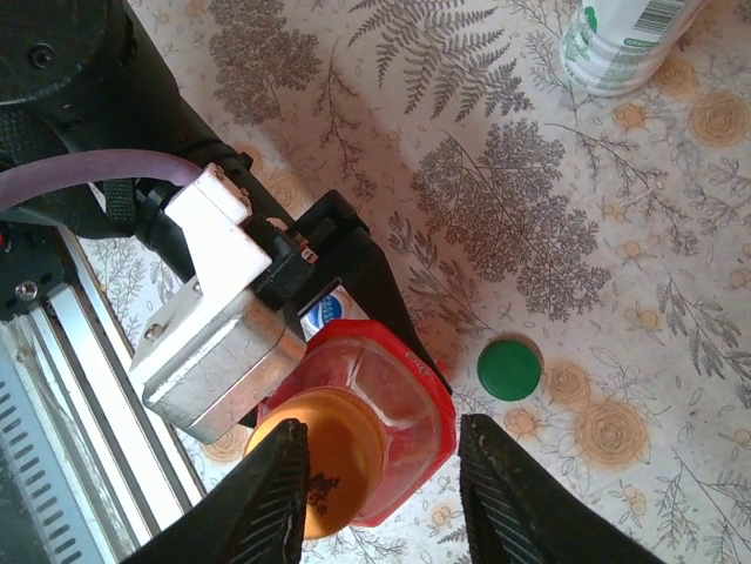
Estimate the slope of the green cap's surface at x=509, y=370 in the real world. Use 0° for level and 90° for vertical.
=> 3 deg.
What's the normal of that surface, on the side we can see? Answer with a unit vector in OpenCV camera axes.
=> [-0.19, -0.15, -0.97]
